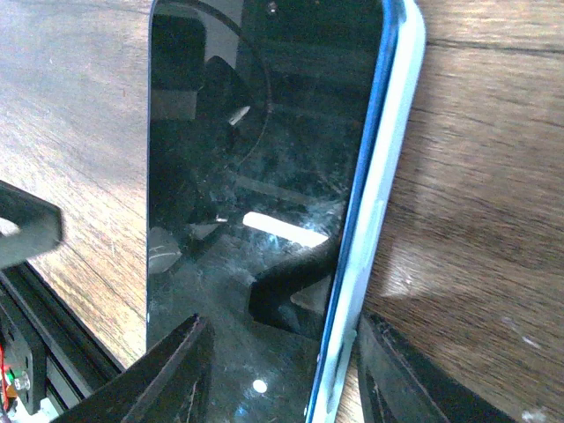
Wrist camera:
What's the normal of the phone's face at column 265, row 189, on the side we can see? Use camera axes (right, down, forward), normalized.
(-0.56, 0.17, -0.81)
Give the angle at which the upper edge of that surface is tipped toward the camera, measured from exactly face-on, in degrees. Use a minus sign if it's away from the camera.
9
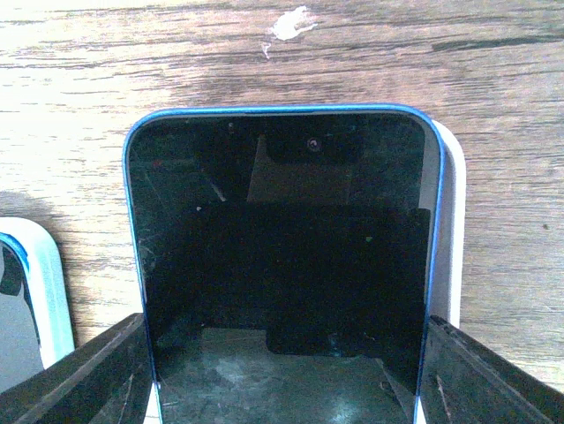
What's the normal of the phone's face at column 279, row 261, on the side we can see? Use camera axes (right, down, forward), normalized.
(-0.07, 0.24, -0.97)
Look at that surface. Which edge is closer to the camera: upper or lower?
Upper
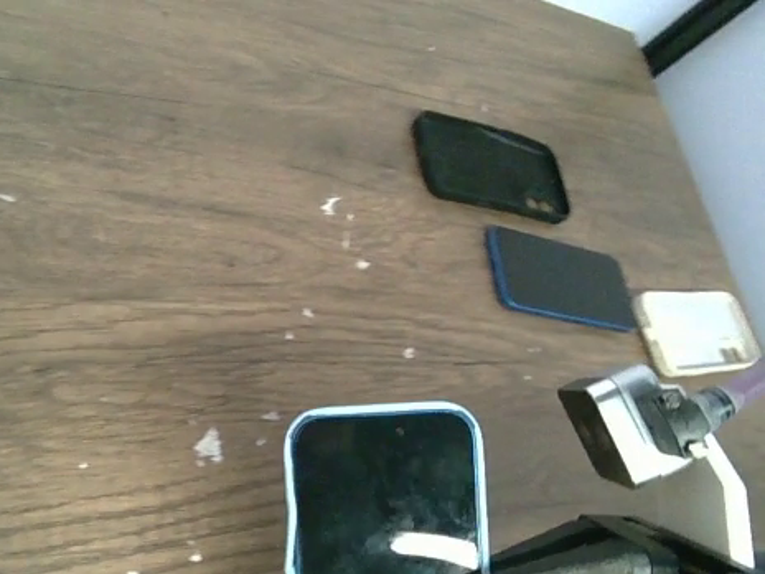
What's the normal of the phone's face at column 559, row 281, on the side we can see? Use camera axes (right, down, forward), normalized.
(0.57, -0.46, -0.69)
